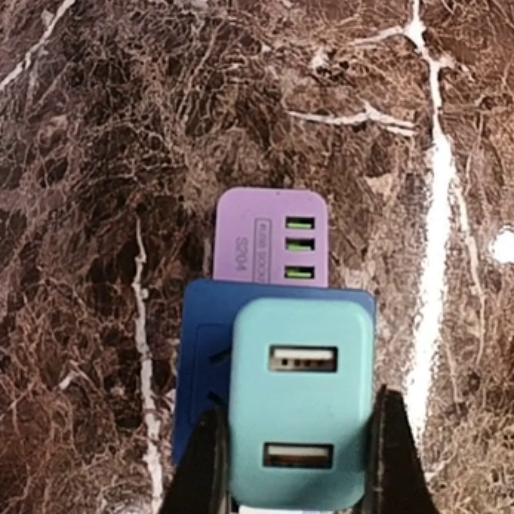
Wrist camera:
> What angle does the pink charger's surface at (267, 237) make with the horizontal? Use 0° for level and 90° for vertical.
1°
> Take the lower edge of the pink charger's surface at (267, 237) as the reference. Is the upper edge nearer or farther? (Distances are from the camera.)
Farther
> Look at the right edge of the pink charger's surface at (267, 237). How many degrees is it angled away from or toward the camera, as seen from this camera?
5° away from the camera
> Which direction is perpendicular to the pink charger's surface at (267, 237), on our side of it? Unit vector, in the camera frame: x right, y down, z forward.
[0.06, -0.18, -0.98]
